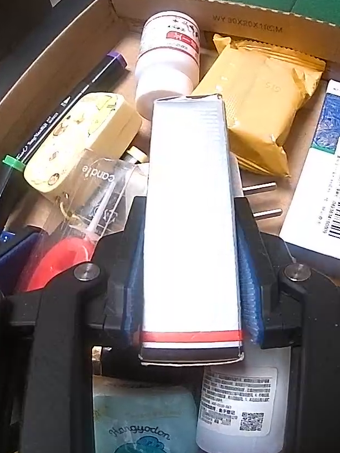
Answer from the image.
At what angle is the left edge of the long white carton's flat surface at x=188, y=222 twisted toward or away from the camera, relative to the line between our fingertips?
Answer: Away from the camera by 3°.
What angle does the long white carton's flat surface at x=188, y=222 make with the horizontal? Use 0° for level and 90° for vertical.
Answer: 9°.
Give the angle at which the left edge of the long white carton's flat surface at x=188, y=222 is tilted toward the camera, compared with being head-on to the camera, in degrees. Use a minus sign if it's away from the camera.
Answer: -2
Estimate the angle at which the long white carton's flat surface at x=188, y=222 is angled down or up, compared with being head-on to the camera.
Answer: Up by 21°.
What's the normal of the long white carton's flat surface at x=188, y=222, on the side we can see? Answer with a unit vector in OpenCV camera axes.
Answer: (-0.09, -0.35, -0.93)
